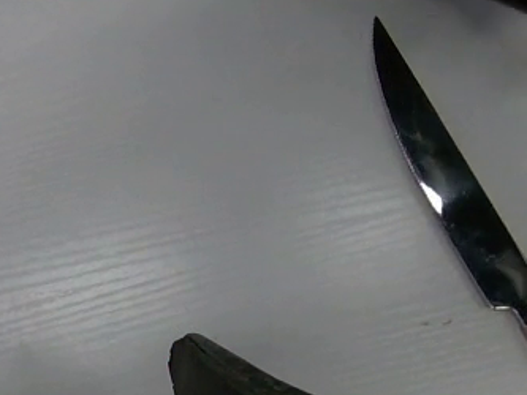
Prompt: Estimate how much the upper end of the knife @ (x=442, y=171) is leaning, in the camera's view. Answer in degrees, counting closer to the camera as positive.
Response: -5

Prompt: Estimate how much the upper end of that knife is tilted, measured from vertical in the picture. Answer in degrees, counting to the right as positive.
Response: -26

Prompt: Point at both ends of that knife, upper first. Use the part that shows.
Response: (x=368, y=23) and (x=520, y=327)

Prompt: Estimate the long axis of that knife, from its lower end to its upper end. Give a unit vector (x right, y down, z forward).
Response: [-0.39, -0.91, 0.14]

